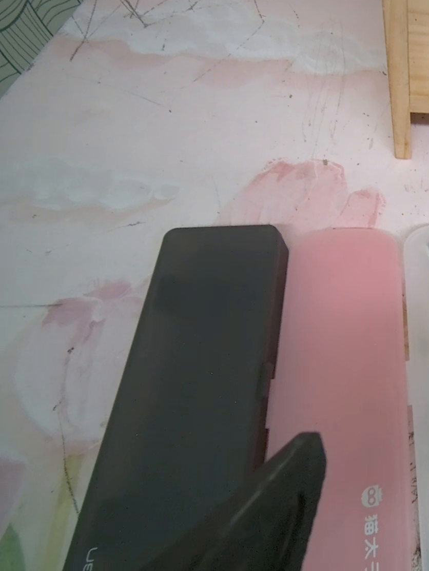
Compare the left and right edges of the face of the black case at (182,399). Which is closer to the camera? right
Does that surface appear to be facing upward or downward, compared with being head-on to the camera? up
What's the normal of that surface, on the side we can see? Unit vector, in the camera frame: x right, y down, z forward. (-0.46, -0.40, -0.79)
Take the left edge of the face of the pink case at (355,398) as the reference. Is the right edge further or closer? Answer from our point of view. closer
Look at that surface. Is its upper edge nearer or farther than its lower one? farther
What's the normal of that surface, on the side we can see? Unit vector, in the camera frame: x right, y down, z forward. (-0.42, -0.45, -0.79)
